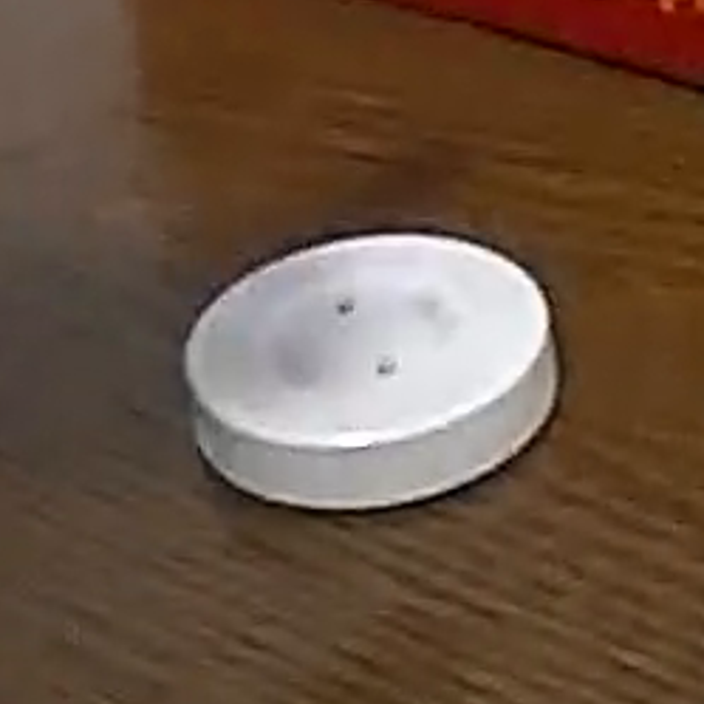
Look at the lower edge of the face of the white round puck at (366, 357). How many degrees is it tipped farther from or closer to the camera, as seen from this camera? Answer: 55 deg closer
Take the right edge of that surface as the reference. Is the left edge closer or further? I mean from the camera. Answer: further
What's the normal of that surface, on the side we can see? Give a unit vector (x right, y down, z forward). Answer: x=-0.16, y=-0.81, z=-0.56
